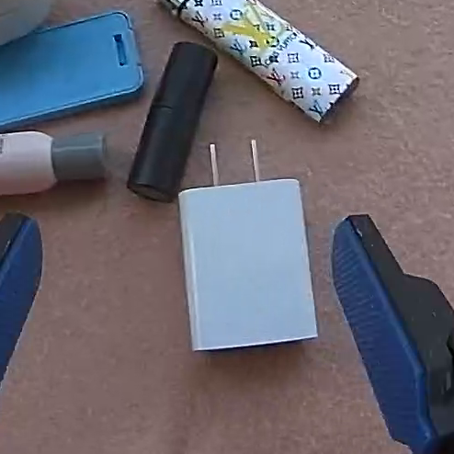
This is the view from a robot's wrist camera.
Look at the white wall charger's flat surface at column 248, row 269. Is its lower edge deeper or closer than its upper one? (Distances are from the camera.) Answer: closer
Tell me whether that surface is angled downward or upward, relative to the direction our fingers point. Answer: up
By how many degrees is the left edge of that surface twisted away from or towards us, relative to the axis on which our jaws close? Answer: away by 5°
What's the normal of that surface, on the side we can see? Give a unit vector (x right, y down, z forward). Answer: x=-0.01, y=-0.22, z=-0.97
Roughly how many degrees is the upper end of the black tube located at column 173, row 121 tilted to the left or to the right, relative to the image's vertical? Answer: right by 17°
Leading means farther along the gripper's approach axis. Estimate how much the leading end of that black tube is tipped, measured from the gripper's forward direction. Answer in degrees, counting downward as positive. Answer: -50
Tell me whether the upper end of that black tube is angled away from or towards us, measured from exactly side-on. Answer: away
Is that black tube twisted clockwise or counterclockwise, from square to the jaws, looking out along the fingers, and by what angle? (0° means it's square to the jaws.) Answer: CW by 19°
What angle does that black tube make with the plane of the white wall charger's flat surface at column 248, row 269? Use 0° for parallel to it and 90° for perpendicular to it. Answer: 1°
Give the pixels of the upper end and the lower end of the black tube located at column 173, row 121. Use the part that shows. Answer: column 196, row 43 and column 149, row 199
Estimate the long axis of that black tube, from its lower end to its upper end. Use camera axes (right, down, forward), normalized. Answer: x=0.24, y=-0.95, z=0.19
